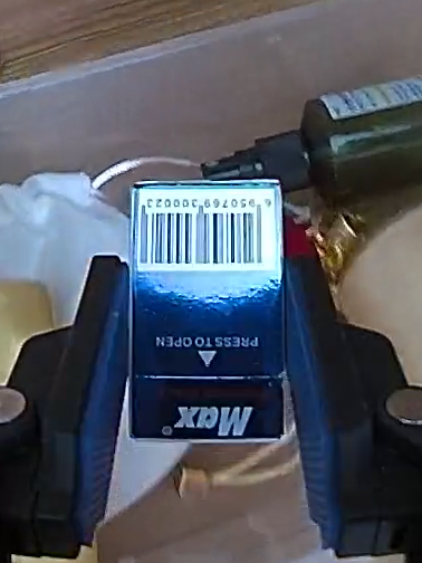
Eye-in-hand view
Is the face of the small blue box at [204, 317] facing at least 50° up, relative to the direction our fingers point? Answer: Nope
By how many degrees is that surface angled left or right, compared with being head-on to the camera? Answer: 3° left
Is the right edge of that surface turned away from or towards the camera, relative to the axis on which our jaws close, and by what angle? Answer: 3° towards the camera
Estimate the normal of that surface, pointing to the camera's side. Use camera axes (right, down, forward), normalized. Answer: (-0.04, -0.02, -1.00)
